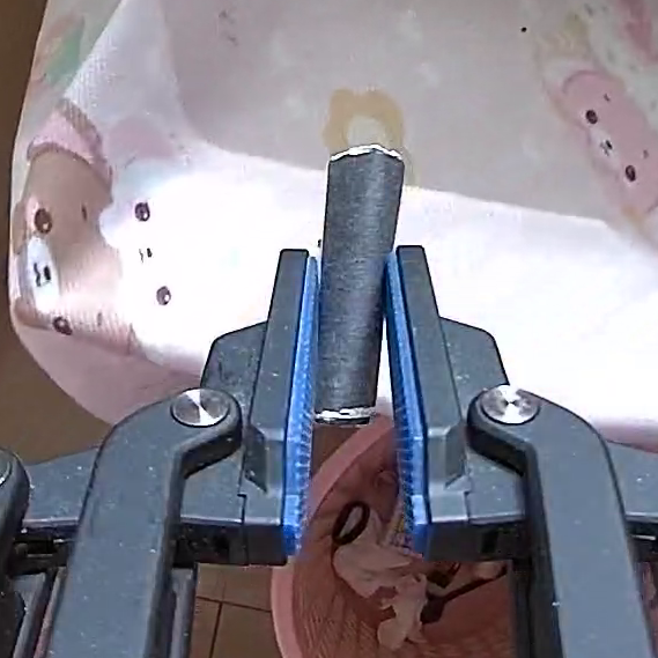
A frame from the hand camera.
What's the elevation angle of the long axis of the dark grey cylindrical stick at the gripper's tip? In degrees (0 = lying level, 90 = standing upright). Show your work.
Ends: upper column 371, row 145; lower column 336, row 424
Axis, lower to upper (right, down, forward): x=0.13, y=-0.98, z=0.13
Up: x=0.04, y=-0.18, z=-0.98
Result: 3°.
